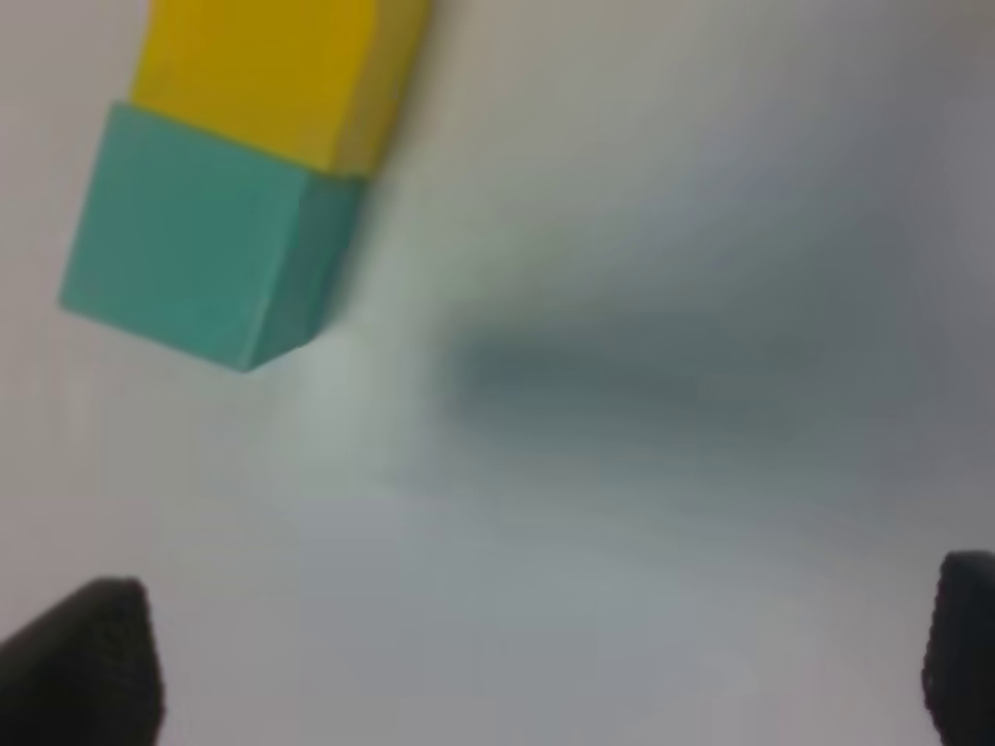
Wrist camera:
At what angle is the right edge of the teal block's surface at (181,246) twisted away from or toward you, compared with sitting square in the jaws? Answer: 8° toward
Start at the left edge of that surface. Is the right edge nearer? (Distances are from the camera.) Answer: Yes
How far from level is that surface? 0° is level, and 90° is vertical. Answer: 1°
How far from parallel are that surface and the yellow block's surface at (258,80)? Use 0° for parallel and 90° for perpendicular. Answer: 3°
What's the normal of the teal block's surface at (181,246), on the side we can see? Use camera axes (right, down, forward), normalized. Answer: (-0.11, 0.14, -0.98)
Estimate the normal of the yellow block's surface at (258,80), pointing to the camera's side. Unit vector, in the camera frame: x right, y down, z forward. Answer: (-0.07, 0.10, -0.99)
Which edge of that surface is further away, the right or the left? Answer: Left
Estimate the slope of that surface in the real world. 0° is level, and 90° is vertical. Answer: 2°
